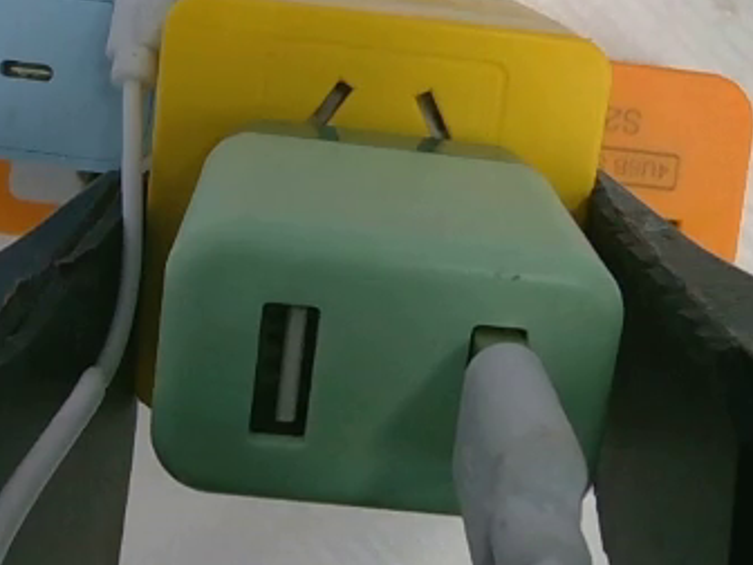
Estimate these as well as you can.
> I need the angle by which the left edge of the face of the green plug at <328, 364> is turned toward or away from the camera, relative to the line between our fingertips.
0°
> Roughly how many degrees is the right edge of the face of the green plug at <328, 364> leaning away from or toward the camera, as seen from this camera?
Toward by 3°
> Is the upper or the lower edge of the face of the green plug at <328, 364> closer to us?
Upper
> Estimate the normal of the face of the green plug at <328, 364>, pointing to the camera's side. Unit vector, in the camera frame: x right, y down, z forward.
[0.00, 0.34, -0.94]
